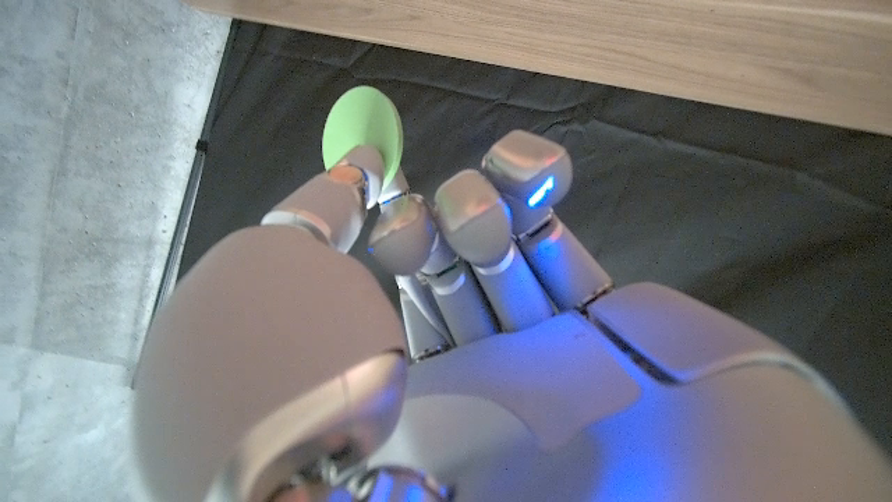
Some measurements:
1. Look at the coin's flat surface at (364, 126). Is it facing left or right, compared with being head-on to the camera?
Left
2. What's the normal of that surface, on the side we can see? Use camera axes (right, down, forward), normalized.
[-0.34, 0.01, -0.94]
